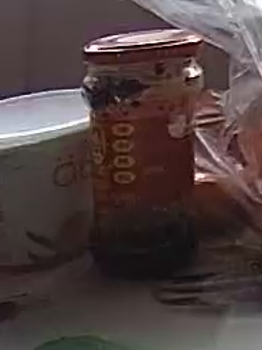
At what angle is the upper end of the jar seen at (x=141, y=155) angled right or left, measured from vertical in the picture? 0°
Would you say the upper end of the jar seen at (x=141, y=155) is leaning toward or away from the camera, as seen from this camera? toward
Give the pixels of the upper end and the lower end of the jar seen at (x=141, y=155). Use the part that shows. (x=144, y=32) and (x=144, y=279)
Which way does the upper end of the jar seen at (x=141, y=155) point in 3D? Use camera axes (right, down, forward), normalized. x=-0.06, y=-0.95, z=-0.30
